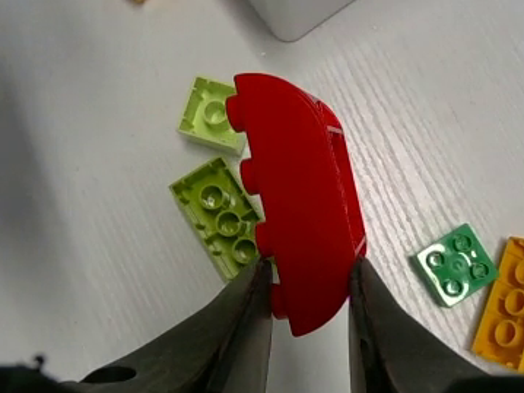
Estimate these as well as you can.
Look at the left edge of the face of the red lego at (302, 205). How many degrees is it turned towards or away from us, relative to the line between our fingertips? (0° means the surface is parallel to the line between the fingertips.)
4 degrees away.
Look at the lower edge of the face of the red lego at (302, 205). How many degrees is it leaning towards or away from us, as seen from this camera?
1 degree away.
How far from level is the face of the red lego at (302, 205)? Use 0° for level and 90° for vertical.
9 degrees.
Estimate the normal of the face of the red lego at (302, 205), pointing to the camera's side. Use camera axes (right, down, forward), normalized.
[-0.19, 0.01, -0.98]
